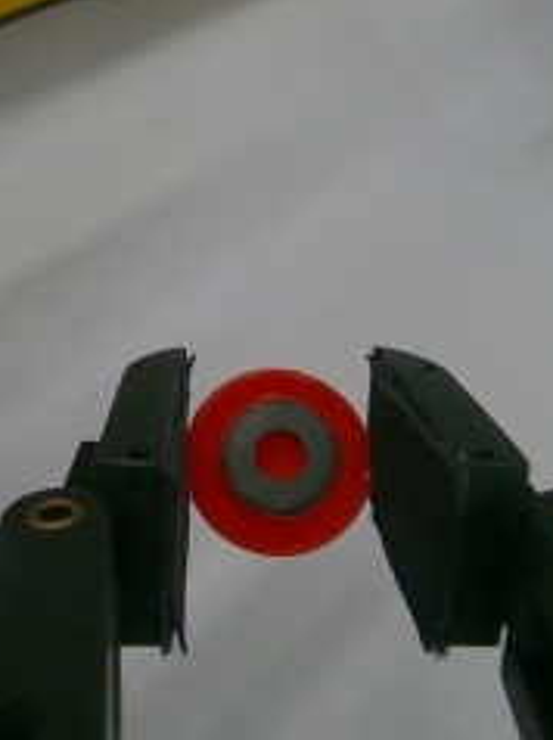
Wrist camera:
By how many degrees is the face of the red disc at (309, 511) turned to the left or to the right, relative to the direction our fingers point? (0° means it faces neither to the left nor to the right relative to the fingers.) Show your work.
Normal (right, down, forward): x=0.00, y=-0.04, z=-1.00
Fingers: x=-0.10, y=-0.30, z=0.95
Result: left by 6°
